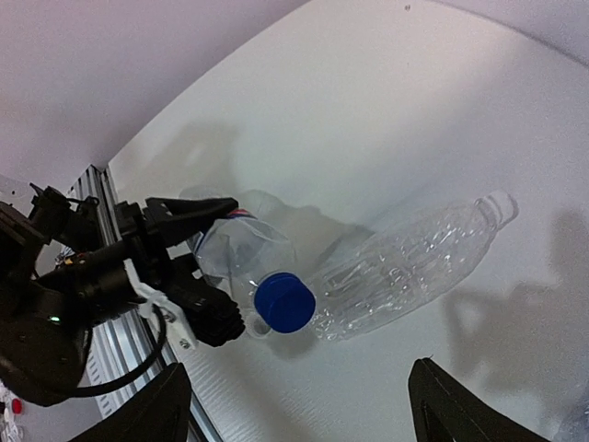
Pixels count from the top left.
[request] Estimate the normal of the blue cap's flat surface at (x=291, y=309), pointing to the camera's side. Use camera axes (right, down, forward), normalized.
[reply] (0.35, 0.08, -0.93)
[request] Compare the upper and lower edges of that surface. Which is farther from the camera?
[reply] The lower edge.
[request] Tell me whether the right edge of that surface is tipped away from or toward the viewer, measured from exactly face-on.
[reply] Away from the viewer.
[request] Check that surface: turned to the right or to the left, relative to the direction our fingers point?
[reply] To the right.
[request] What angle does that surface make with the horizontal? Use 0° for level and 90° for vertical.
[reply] 52°.
